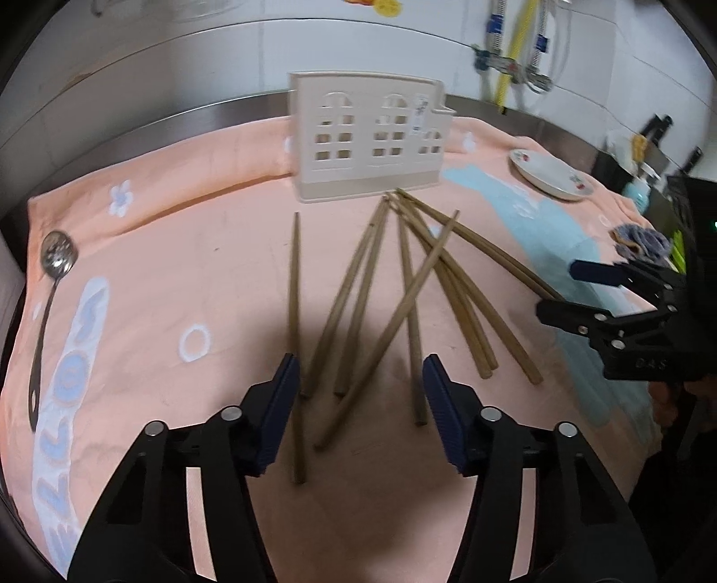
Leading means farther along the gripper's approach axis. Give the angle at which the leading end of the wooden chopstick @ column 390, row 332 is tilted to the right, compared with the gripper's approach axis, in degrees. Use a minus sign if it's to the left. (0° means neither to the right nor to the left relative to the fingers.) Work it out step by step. Ends: upper column 456, row 210; lower column 317, row 449
Axis, lower to upper (right, down, forward): (0.49, -0.64, 0.60)
Fingers: (0.00, -0.27, 0.96)
Result: 33
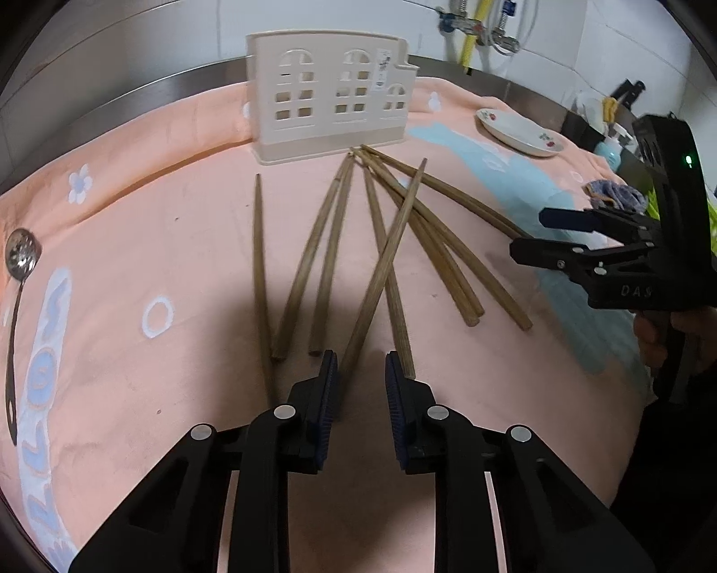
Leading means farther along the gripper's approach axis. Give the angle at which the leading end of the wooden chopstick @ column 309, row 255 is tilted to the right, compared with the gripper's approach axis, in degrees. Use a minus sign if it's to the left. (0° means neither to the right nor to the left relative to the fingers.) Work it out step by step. Ends: upper column 347, row 152; lower column 276, row 360
Axis, lower to upper (right, down, forward): (0.12, -0.77, 0.62)
Fingers: (0.00, -0.25, 0.97)
Result: 9
